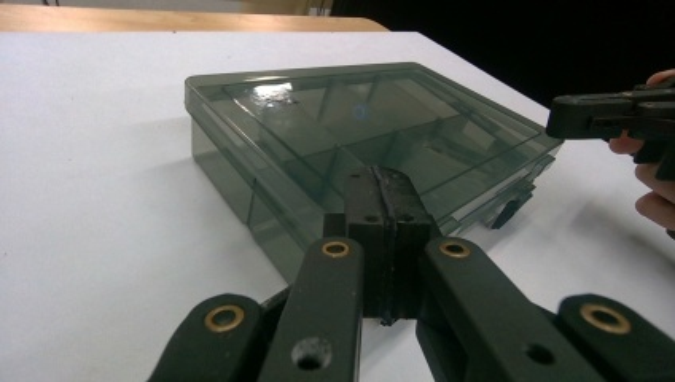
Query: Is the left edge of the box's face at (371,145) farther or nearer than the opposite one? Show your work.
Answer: Normal (right, down, forward): x=0.27, y=-0.73, z=-0.62
Result: Nearer
